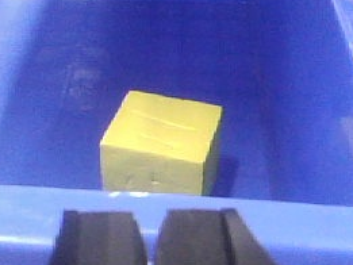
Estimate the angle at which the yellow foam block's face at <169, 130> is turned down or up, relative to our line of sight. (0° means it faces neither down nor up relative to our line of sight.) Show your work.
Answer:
Normal (right, down, forward): x=0.04, y=-0.78, z=-0.62
Result: 52° up.
